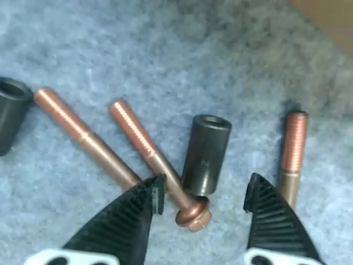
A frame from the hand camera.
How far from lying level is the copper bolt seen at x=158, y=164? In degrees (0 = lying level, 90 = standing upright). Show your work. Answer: Ends: upper x=114, y=102; lower x=203, y=227
Axis, lower to upper (right, down, forward): x=-0.54, y=-0.81, z=-0.21
Up: x=-0.06, y=0.35, z=-0.94
Result: 3°
